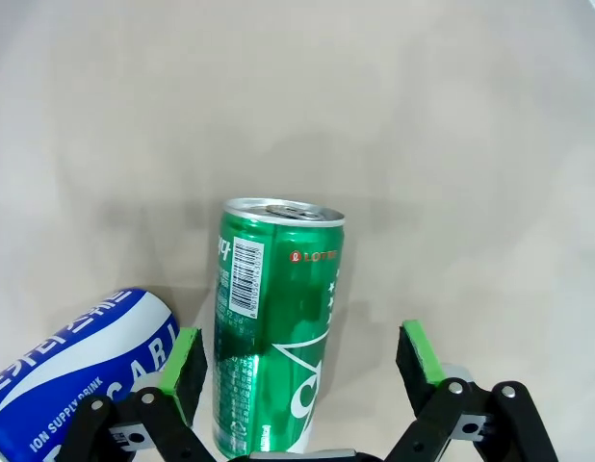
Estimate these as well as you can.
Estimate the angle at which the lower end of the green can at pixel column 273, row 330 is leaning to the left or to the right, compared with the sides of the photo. To the left by 4°.
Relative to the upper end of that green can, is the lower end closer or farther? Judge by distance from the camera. Farther.
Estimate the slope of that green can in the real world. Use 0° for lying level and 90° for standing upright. 1°.
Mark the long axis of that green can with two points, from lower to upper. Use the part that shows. column 264, row 461 and column 283, row 199
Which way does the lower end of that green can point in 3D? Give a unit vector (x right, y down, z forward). [-0.09, 0.97, 0.21]
